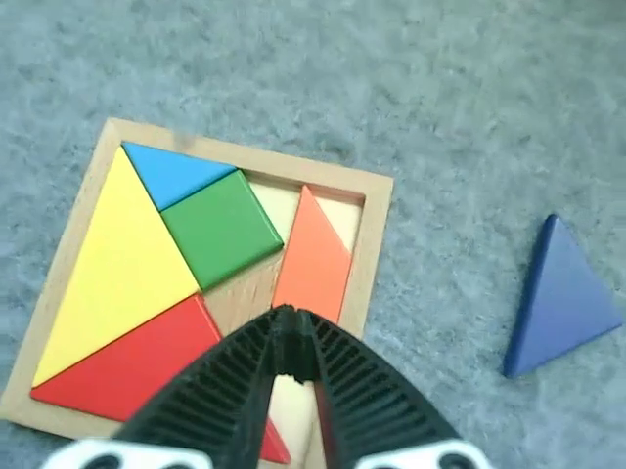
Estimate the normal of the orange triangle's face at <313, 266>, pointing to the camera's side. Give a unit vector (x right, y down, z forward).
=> (0.03, -0.24, -0.97)
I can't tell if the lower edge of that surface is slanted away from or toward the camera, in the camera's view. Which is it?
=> Toward
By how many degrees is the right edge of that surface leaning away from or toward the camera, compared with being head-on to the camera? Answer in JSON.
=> {"direction": "away", "degrees": 2}
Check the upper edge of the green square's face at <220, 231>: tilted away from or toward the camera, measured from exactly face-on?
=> Away
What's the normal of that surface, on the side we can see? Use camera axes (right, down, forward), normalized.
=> (-0.02, -0.23, -0.97)
